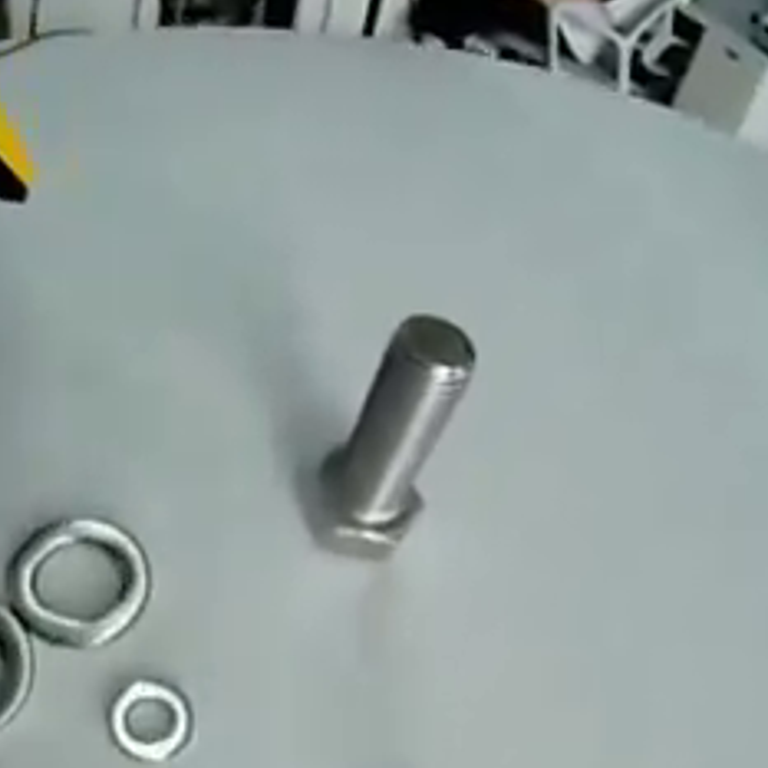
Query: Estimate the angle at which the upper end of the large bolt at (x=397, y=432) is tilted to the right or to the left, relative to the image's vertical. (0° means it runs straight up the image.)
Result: Right by 24 degrees
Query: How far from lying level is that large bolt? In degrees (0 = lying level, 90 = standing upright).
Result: 88 degrees
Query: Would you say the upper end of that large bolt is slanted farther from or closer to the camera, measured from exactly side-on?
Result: Closer
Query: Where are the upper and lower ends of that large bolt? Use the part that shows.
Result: (x=446, y=319) and (x=345, y=544)
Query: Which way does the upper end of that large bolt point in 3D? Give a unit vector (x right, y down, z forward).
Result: [0.28, -0.71, -0.64]
